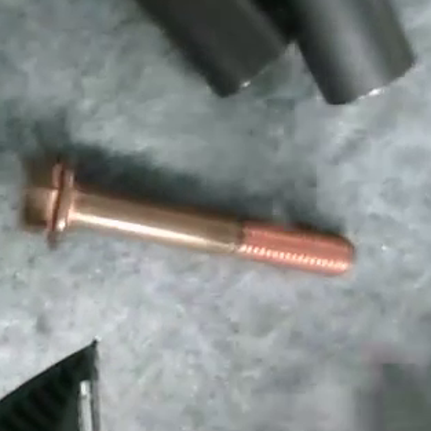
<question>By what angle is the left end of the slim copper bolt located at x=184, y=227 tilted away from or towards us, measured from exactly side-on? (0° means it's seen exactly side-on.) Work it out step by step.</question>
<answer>Ends: left x=24, y=196; right x=353, y=260
Axis, right to left (right, down, forward): x=-0.94, y=-0.20, z=-0.29
Result: 16° towards.</answer>
